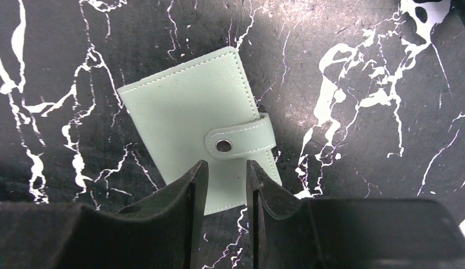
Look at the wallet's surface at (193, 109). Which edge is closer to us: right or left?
Right
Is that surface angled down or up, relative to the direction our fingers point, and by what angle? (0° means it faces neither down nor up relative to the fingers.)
28° up
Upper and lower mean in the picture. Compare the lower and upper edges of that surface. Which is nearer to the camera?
Upper
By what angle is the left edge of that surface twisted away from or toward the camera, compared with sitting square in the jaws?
6° away
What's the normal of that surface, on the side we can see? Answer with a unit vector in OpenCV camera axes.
[-0.11, 0.37, -0.92]
